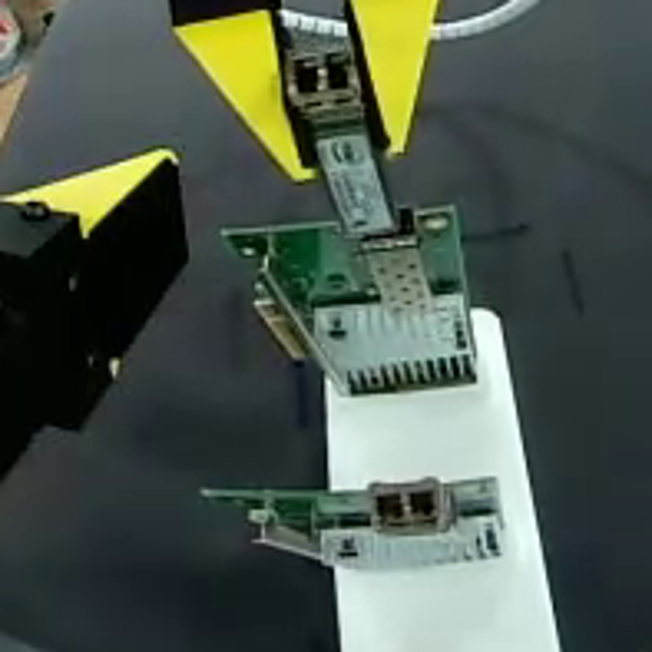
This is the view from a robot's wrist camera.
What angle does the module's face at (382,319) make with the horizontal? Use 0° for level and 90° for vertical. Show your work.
Normal (right, down, forward): x=0.04, y=0.91, z=-0.41
Up: x=-0.22, y=-0.40, z=-0.89
Result: 89 degrees.
